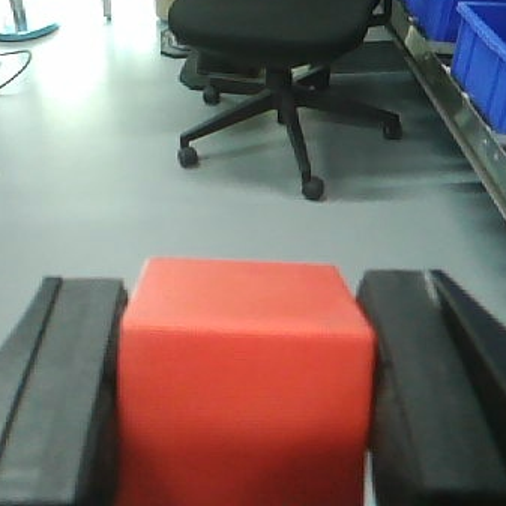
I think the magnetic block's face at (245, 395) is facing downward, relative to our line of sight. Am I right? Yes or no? yes
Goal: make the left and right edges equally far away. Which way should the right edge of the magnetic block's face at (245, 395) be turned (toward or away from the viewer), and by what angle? turn it toward the viewer by 2°
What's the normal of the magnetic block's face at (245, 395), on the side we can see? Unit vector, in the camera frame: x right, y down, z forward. [0.04, 0.30, -0.95]
